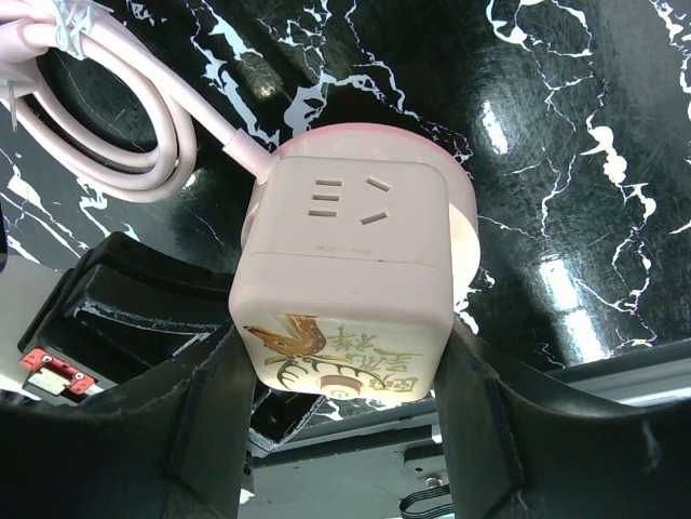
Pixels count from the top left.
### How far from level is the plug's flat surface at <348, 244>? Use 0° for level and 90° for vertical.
72 degrees

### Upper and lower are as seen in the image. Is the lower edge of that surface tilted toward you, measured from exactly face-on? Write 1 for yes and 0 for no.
1

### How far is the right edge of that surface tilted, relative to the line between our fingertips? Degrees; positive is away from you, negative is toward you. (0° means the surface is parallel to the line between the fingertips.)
1

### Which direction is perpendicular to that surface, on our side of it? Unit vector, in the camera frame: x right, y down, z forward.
(0.01, -0.56, -0.83)

